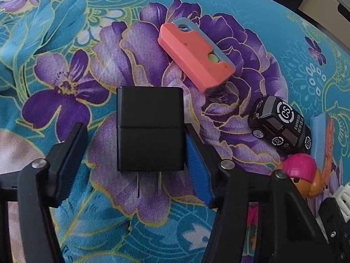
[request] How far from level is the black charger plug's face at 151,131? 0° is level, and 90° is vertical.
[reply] 9 deg
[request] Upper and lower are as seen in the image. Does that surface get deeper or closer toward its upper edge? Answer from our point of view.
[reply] Deeper
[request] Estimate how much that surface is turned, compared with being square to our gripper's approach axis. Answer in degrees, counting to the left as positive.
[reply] 5
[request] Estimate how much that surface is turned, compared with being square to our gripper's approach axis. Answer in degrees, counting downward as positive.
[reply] -40
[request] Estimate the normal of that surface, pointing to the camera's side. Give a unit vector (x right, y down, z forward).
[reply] [0.17, -0.15, -0.98]
